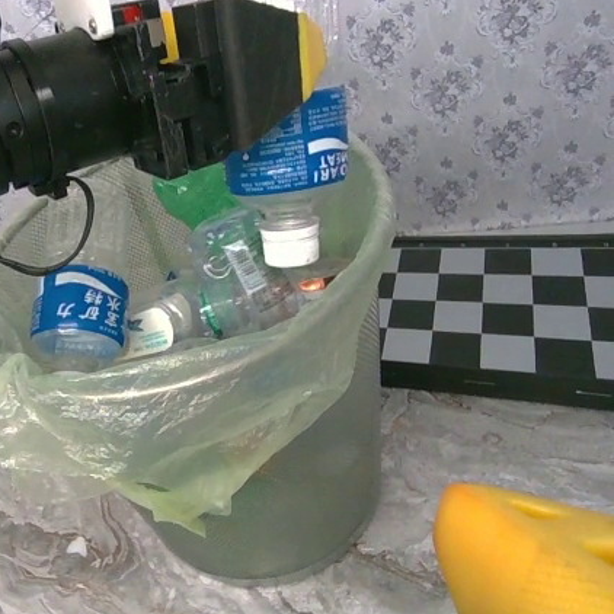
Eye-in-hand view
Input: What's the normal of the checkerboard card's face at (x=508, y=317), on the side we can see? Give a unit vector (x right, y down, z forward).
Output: [-0.14, -0.70, -0.70]
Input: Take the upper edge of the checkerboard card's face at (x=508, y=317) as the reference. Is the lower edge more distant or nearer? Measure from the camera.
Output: nearer
